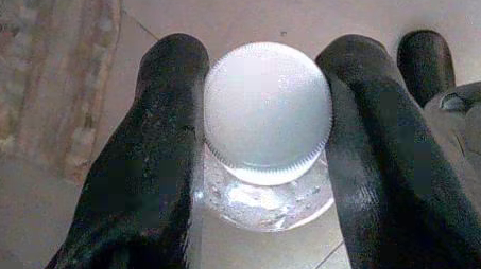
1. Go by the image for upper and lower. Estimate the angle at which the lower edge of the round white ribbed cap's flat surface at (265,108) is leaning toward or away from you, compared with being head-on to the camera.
Toward by 5 degrees
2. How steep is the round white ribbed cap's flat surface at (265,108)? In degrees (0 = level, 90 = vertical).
25 degrees
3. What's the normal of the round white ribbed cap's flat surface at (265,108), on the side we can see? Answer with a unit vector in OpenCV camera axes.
x=-0.02, y=-0.03, z=-1.00
